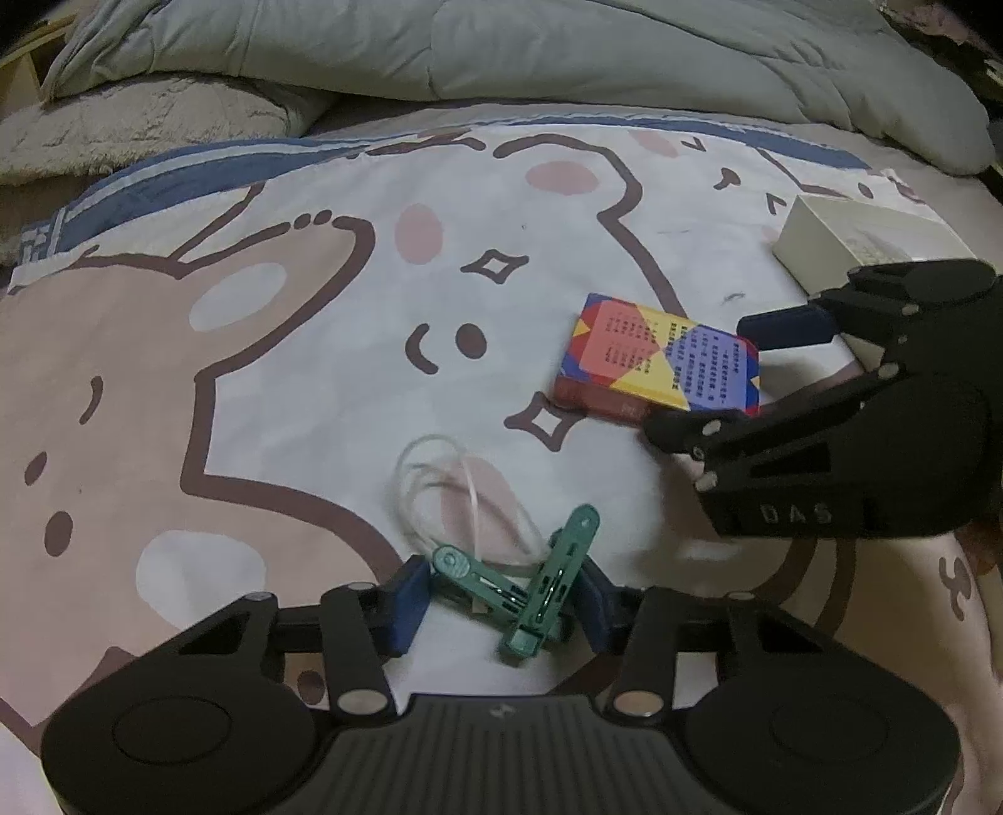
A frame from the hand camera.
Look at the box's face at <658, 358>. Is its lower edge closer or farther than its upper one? closer
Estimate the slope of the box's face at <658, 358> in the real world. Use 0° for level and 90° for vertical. 4 degrees
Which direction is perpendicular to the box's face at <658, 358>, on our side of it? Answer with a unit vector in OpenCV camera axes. (-0.03, -0.54, -0.84)
